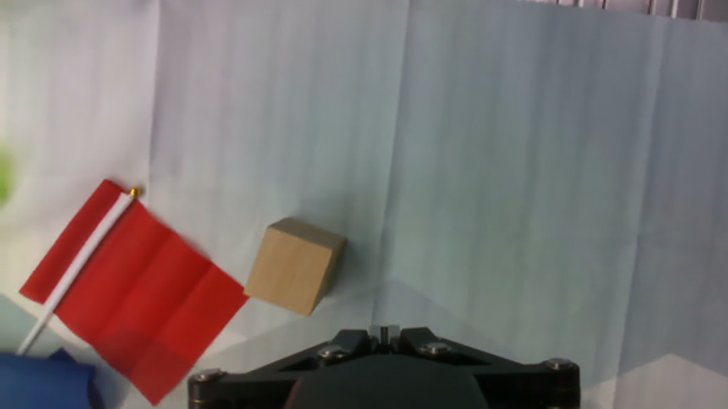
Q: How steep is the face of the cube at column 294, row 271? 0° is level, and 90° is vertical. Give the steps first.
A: Normal (right, down, forward): [-0.14, 0.11, -0.98]
Up: [-0.10, 0.12, -0.99]
Result: 2°.
